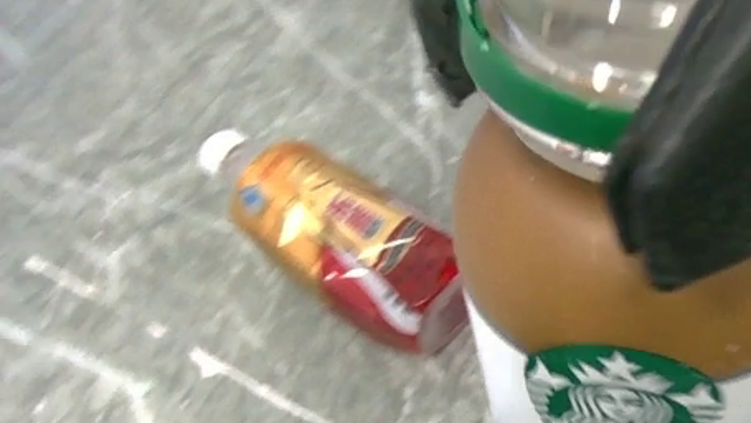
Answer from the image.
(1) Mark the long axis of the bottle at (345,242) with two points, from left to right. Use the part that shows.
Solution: (210,135) and (459,332)
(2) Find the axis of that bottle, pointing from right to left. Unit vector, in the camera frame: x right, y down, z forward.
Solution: [-0.67, -0.55, 0.49]
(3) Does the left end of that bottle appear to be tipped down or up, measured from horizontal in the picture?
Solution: up
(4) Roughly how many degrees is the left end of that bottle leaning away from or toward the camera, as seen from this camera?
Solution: away from the camera by 31°
